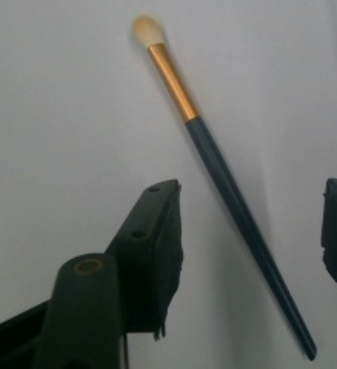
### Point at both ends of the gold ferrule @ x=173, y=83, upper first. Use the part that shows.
x=153, y=44 and x=191, y=119

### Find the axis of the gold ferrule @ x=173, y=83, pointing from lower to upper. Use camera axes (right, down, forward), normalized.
[-0.44, -0.89, 0.08]

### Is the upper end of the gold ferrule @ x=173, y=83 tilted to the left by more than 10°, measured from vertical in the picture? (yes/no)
Yes

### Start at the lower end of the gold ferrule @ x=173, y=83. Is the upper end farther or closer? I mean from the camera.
Farther

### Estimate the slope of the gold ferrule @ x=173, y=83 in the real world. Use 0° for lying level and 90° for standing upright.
1°

